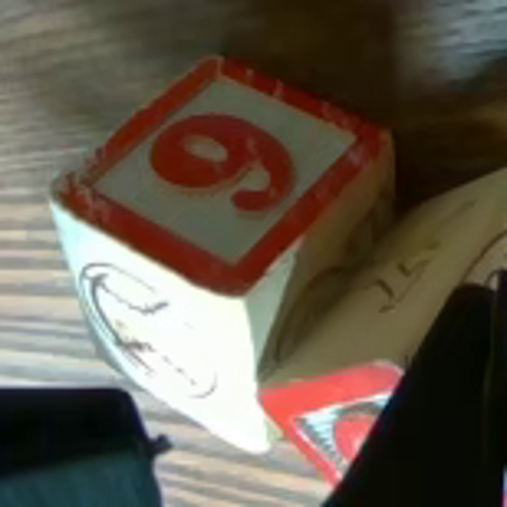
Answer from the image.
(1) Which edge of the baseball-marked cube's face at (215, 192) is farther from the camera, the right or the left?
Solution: the left edge
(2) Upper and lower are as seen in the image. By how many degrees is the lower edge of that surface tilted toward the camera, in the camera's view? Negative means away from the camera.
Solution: 41
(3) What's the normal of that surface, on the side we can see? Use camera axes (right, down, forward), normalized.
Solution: (-0.13, -0.60, -0.79)
